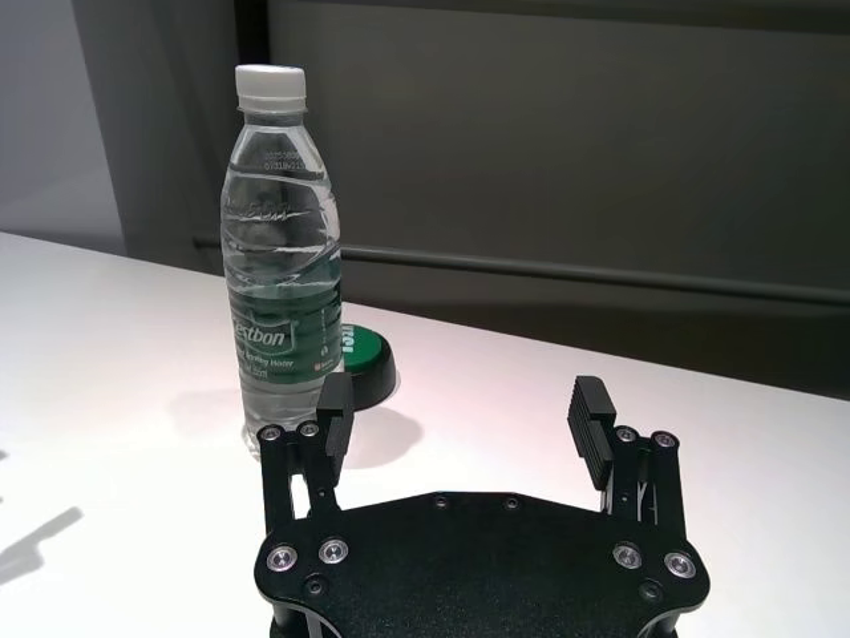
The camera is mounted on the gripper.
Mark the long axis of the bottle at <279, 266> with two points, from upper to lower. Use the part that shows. <271, 65> and <287, 451>
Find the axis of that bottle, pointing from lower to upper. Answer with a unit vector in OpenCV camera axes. [0.07, -0.92, -0.38]
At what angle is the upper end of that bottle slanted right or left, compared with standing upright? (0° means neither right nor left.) 2 deg right
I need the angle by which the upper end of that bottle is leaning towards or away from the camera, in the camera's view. 19 deg towards
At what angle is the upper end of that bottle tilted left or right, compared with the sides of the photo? 2 deg left
